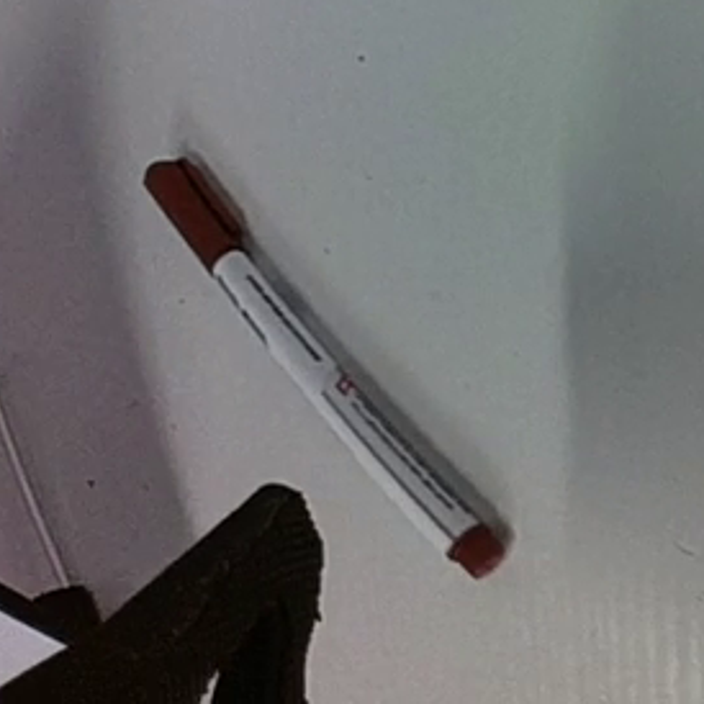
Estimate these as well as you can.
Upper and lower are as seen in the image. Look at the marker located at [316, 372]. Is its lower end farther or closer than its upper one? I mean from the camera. Closer.
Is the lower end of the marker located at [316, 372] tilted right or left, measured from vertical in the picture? Right.
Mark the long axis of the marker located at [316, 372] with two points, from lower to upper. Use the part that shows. [492, 568] and [159, 159]
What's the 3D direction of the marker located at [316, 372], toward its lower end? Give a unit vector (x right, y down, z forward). x=0.58, y=0.67, z=-0.47
